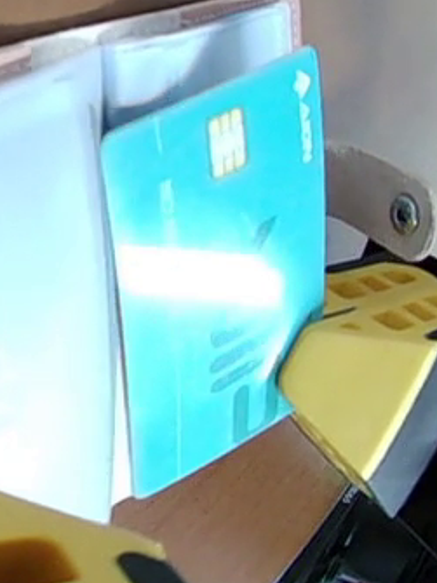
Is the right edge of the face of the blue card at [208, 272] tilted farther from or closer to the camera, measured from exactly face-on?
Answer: Farther.
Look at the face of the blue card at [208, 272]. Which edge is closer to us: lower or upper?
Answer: Upper.
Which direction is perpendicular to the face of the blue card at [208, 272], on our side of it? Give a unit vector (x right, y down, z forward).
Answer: (0.62, 0.39, -0.68)
